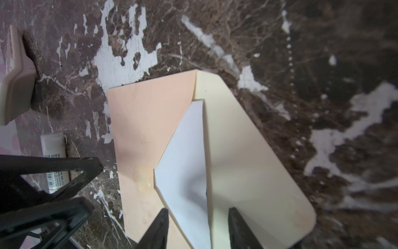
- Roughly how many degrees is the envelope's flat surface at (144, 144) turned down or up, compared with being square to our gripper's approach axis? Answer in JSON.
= {"direction": "up", "degrees": 19}
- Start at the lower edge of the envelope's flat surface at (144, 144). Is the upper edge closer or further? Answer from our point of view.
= Closer.
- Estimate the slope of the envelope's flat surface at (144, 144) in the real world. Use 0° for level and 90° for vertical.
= 1°.
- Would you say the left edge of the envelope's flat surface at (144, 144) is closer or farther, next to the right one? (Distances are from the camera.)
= Farther.
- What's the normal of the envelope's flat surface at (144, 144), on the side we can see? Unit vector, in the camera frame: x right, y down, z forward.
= [-0.49, 0.12, -0.86]
